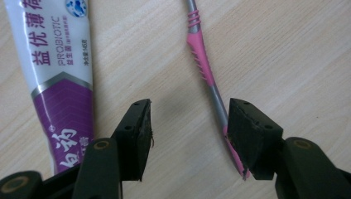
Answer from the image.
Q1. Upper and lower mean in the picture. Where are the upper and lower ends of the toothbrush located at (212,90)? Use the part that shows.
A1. (183,1) and (242,180)

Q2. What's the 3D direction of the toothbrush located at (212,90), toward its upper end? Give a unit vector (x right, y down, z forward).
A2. x=-0.35, y=-0.91, z=-0.23

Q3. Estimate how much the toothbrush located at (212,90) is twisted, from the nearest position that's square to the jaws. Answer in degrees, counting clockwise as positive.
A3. -21

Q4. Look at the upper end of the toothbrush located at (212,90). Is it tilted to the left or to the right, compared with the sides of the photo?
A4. left

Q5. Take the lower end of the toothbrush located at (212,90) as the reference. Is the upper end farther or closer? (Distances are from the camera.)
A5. closer

